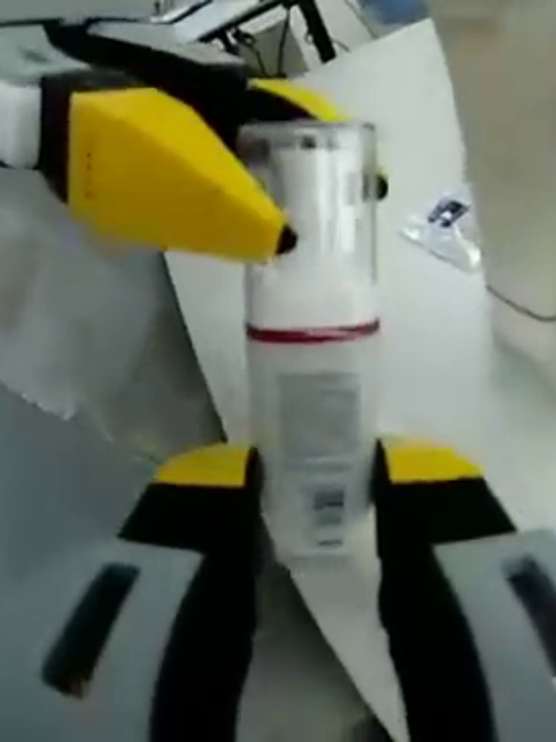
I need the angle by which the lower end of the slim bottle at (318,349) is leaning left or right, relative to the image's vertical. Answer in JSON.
{"direction": "left", "degrees": 2}
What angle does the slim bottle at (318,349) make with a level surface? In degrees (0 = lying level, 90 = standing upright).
54 degrees
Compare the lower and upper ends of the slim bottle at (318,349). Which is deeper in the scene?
Lower
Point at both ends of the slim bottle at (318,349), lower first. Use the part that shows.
(309,575) and (326,121)
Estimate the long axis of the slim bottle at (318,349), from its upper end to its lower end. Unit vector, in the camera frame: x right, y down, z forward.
x=0.00, y=0.89, z=0.46
